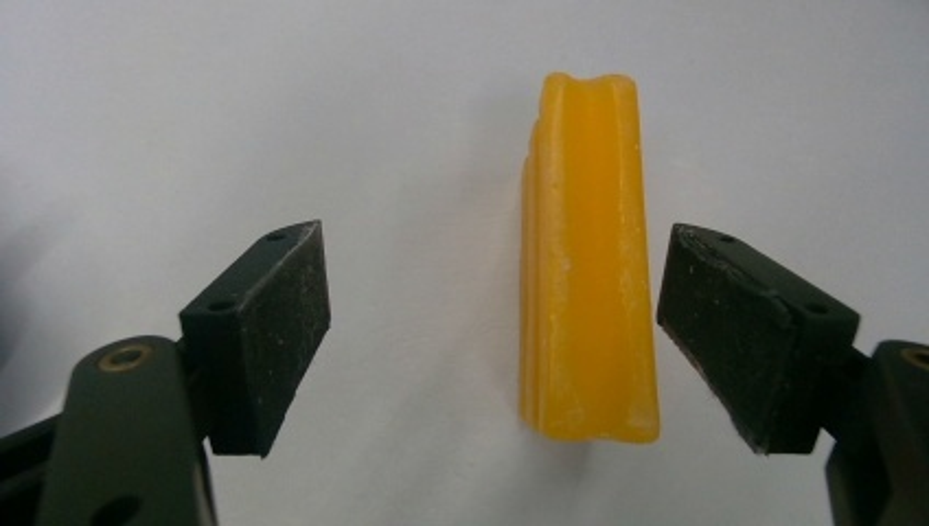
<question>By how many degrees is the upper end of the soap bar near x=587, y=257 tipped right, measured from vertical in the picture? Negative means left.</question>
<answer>-1</answer>
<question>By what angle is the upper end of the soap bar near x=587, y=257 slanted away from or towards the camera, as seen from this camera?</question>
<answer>20 degrees away</answer>
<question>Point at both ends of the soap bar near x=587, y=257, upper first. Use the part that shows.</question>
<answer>x=585, y=71 and x=588, y=441</answer>
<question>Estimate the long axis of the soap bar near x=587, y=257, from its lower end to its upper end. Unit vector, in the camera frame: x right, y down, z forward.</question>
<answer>(0.06, -0.96, 0.28)</answer>
